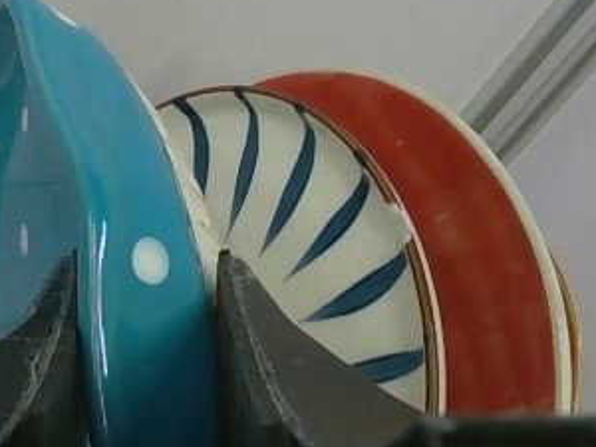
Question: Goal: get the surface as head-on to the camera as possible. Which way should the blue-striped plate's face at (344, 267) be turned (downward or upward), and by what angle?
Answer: Turn it 17 degrees down.

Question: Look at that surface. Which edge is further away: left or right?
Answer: Left.

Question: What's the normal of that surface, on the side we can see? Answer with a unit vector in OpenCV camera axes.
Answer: (-0.64, -0.27, -0.72)

